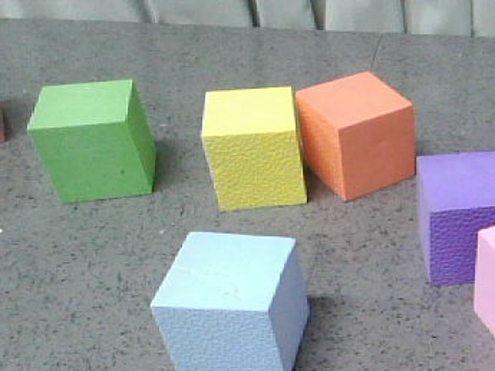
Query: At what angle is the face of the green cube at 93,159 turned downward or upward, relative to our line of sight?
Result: 33 degrees down.
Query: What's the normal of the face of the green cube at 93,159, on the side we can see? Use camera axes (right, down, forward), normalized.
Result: x=0.01, y=0.56, z=-0.83
